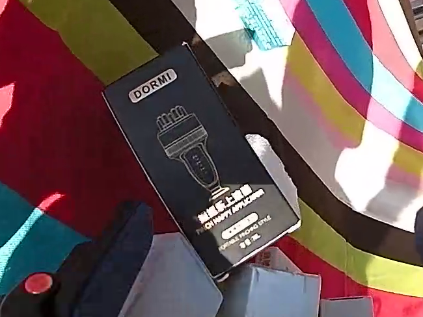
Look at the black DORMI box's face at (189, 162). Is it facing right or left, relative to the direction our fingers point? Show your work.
Normal (right, down, forward): [0.00, -0.12, -0.99]
Fingers: [0.15, -0.41, 0.90]
Result: right
